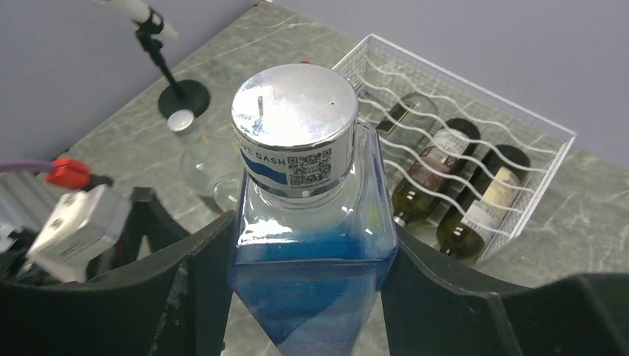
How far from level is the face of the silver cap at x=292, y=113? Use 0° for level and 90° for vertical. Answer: 4 deg
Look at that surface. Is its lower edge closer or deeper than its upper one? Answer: Closer
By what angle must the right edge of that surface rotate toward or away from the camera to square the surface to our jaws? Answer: Turn it 2 deg away from the camera
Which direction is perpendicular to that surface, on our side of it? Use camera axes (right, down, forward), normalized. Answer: (-0.05, -0.53, -0.84)
